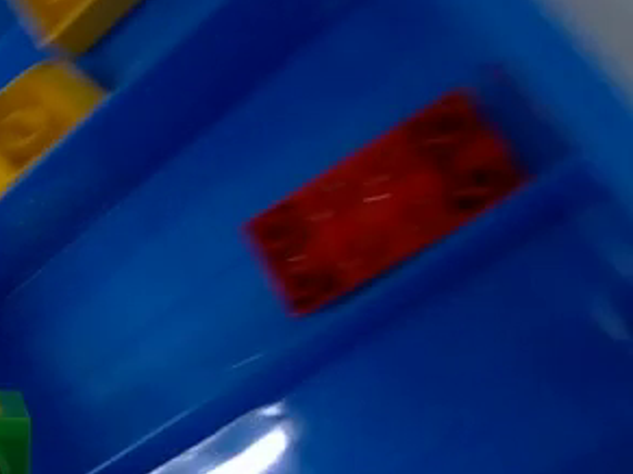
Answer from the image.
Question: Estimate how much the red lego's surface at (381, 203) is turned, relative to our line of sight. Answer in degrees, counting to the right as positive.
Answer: -7

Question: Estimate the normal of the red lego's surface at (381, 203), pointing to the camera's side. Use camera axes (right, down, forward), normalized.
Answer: x=-0.18, y=-0.09, z=-0.98

